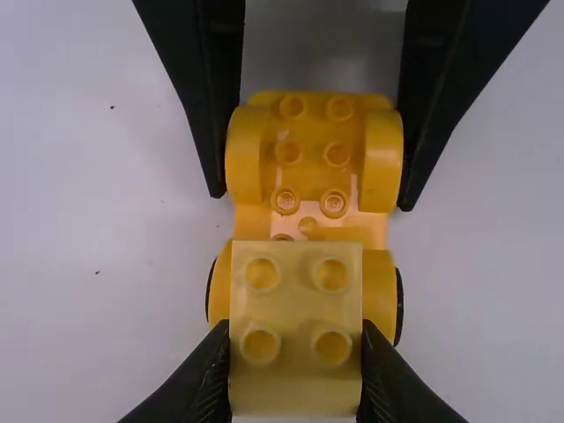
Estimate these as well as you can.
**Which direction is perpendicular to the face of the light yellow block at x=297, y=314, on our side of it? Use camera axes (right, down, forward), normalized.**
x=-0.06, y=-0.14, z=-0.99

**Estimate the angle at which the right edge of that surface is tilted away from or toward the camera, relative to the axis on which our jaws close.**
2 degrees toward.

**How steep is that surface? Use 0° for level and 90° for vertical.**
3 degrees.

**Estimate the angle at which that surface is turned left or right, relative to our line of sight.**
1 degree left.

